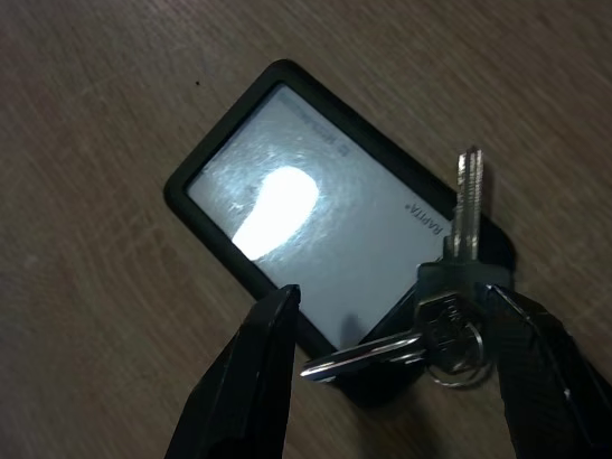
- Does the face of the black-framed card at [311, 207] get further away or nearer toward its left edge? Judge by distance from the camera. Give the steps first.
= Normal (right, down, forward): [-0.38, -0.19, -0.91]
Result: Further away
